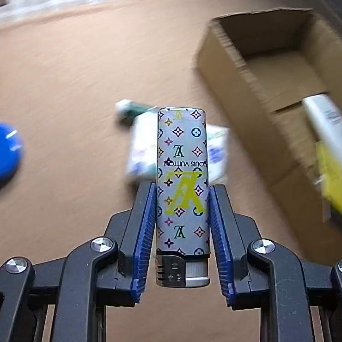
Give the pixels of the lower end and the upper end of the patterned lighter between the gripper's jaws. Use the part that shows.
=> x=184, y=287 and x=179, y=107
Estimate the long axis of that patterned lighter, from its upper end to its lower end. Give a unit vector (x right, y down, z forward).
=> x=0.01, y=0.98, z=-0.18
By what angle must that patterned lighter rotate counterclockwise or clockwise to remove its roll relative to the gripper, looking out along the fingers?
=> turn it CW by 2°
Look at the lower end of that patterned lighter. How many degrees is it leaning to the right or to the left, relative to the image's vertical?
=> right by 2°
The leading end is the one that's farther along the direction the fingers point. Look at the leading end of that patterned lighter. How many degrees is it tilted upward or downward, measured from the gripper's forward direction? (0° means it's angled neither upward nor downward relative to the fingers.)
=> up by 53°
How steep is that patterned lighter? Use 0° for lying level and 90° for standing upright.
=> 10°
